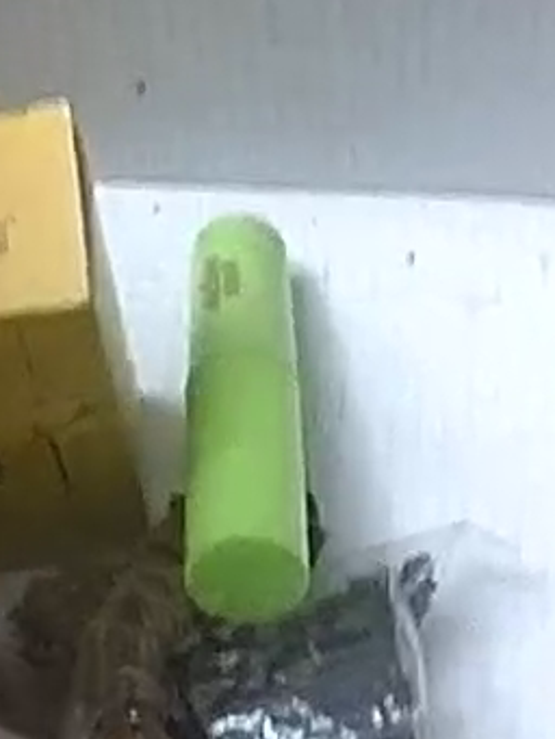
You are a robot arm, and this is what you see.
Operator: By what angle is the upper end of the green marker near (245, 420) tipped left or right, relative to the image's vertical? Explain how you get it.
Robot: Ends: upper (234, 217); lower (254, 623)
Result: 3° left
